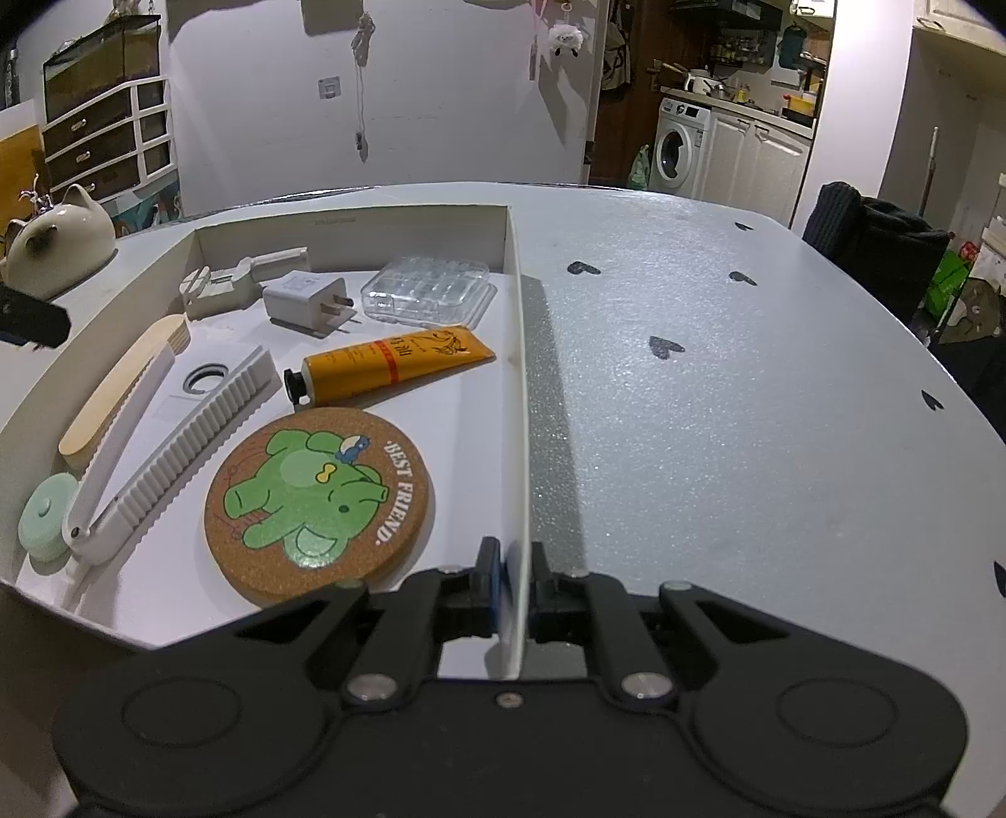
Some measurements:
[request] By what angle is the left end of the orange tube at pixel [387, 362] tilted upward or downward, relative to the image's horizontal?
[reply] 16 degrees down.
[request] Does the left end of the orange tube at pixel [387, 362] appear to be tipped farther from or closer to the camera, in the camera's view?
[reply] Closer.
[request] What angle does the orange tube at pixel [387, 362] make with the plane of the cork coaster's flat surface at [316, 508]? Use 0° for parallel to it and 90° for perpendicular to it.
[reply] 7 degrees.
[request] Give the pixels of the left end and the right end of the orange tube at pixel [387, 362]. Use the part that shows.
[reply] [287, 392] and [490, 336]
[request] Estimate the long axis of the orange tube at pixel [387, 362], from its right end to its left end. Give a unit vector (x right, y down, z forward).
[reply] x=-0.79, y=0.28, z=-0.55
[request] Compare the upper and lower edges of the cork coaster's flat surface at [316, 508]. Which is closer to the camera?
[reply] Lower.
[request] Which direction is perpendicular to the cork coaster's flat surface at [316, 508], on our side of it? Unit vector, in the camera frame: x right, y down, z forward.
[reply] x=0.05, y=-0.74, z=-0.67
